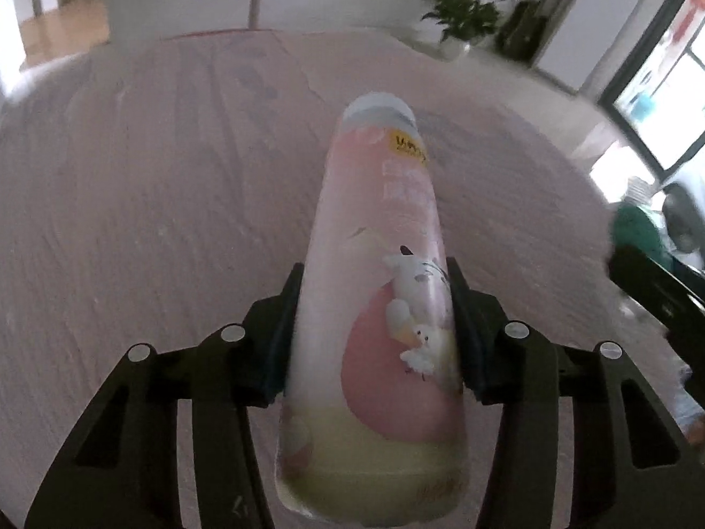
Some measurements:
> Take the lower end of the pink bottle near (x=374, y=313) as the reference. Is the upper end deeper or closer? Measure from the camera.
deeper
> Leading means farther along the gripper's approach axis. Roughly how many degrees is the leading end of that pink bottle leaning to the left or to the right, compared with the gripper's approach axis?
to the right by 2 degrees
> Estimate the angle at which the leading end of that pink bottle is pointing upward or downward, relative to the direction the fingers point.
upward by 28 degrees
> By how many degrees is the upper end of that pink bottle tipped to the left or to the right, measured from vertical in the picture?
to the right by 2 degrees
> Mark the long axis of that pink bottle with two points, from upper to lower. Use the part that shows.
(x=381, y=93) and (x=366, y=526)
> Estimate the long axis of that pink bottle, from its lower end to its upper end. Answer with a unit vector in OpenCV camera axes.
[0.07, -0.84, 0.54]
